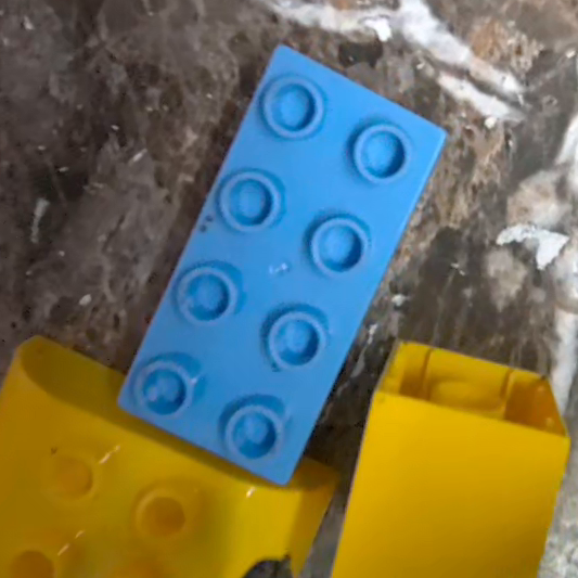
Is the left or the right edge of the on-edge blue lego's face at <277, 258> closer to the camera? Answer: Right
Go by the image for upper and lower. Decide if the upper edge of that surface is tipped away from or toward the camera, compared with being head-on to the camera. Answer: Toward
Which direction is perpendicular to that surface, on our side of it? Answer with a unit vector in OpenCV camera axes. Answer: [-0.21, 0.19, -0.96]
